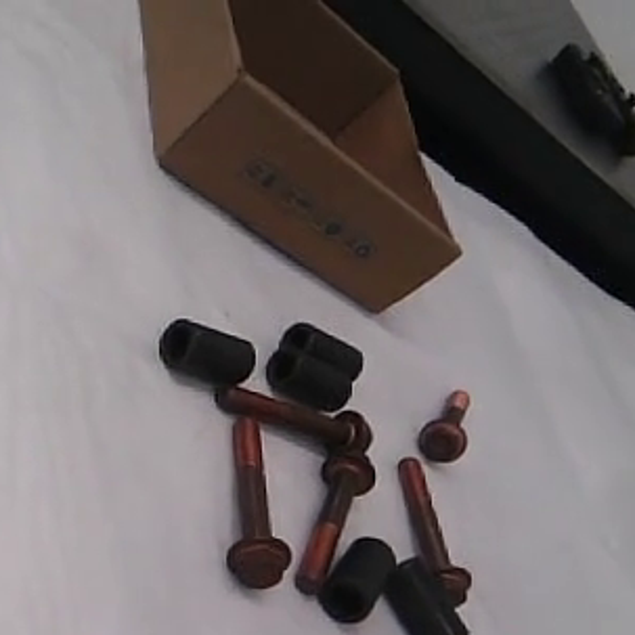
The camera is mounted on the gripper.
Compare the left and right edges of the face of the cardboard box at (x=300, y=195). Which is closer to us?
left
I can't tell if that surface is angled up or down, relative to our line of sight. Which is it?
down
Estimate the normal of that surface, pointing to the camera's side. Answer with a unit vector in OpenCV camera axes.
(0.18, 0.71, -0.69)
